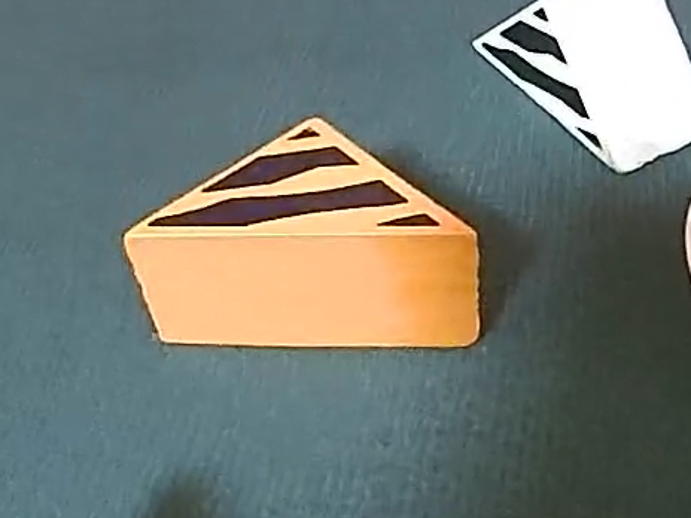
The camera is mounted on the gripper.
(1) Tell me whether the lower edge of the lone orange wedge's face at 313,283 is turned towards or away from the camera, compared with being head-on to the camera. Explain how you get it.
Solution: Normal (right, down, forward): x=-0.08, y=0.72, z=-0.69
Result: away from the camera
